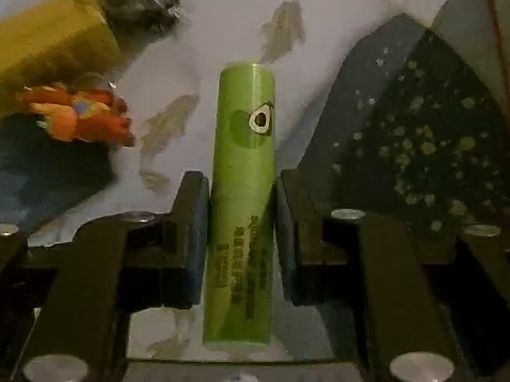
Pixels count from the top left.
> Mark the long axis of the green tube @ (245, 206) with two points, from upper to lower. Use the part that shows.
(252, 62) and (237, 349)
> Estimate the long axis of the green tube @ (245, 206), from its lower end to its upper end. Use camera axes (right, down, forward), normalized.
[0.04, -0.90, 0.44]
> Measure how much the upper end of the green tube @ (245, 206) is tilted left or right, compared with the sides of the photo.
3 deg right
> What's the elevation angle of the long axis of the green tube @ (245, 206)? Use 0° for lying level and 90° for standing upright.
4 deg
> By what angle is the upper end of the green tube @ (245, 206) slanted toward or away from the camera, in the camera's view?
26 deg away
